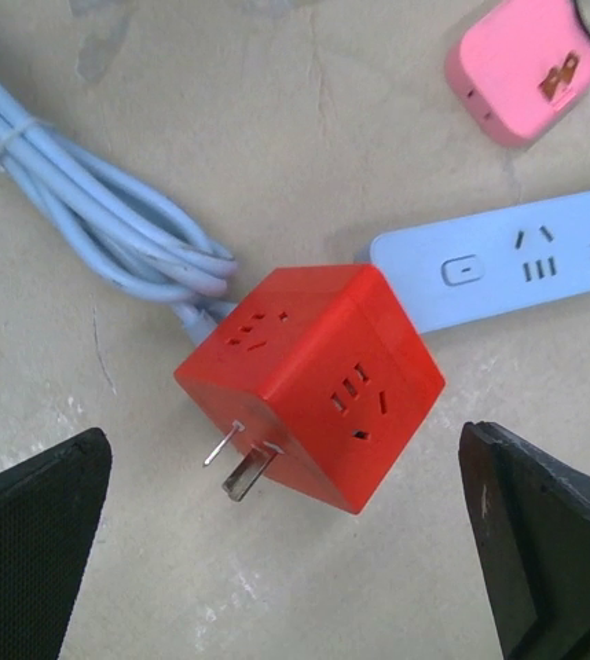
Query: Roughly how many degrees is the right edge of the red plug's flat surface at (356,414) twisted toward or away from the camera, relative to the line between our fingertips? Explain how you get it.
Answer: Normal (right, down, forward): (0.56, 0.06, -0.83)
Line between the fingertips: (1.00, 0.01, -0.04)
Result: Away from the camera by 36°.
